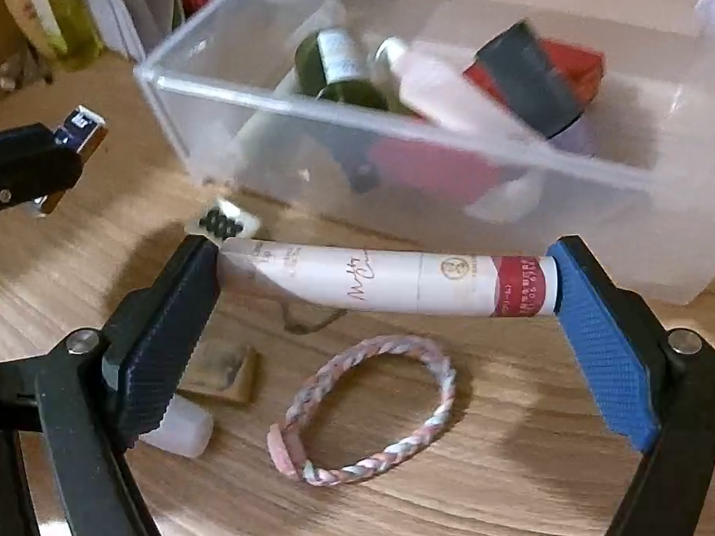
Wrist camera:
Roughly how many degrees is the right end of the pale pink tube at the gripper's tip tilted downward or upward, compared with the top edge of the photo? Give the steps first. Ends: right (x=557, y=287); left (x=218, y=262)
Result: Downward by 4°
